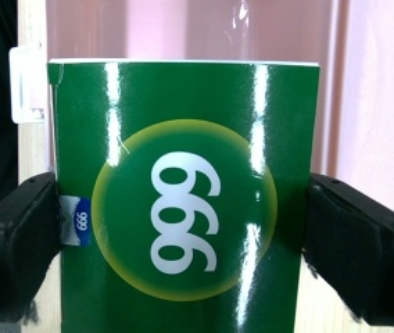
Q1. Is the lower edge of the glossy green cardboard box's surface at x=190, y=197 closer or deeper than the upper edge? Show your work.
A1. Normal (right, down, forward): (0.13, 0.16, -0.98)
Result: Deeper

